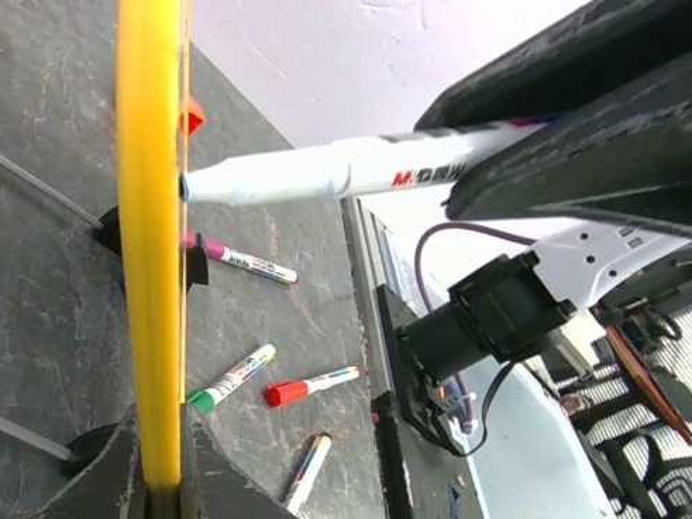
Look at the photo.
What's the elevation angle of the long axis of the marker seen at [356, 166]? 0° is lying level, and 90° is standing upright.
40°.

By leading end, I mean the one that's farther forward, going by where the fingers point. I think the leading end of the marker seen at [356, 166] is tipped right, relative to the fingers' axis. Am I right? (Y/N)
Y

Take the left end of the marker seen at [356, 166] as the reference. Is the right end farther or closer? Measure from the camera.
Farther.

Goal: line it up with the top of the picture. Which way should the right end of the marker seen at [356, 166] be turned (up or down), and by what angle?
Turn it down by 9°.

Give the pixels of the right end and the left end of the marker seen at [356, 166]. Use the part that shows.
[564, 133] and [180, 195]

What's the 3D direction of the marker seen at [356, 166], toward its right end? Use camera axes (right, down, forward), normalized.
x=0.87, y=-0.16, z=0.46

